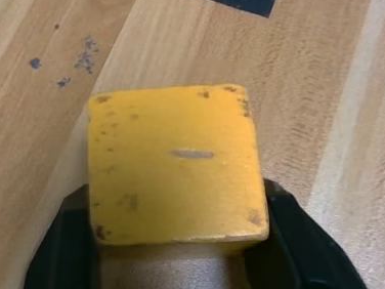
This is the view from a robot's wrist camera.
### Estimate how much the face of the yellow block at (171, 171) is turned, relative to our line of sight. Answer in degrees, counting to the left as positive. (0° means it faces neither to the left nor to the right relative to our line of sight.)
-2

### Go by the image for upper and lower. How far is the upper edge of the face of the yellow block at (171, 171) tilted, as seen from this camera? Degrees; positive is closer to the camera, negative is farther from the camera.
-19

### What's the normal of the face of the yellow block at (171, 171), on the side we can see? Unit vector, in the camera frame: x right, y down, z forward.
[0.08, -0.38, -0.92]

